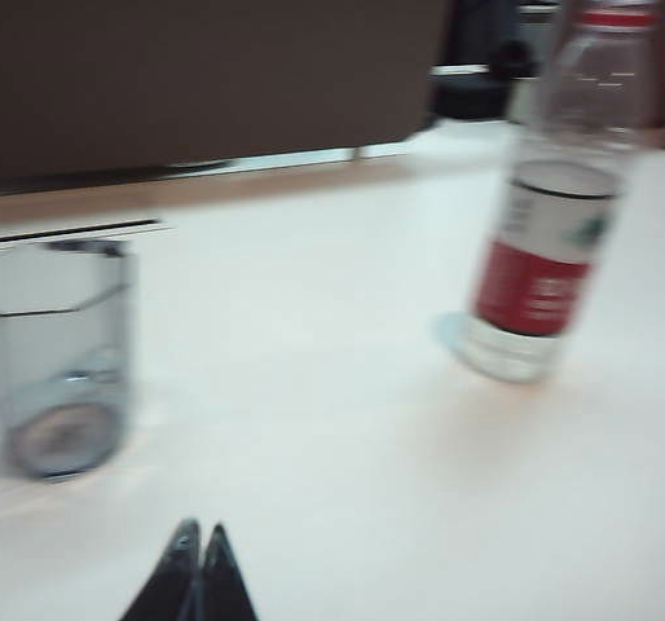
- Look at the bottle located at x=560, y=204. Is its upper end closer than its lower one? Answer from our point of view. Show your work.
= Ends: upper x=629, y=0; lower x=499, y=378
Axis, lower to upper (right, down, forward): (0.14, -0.86, -0.48)
Result: yes
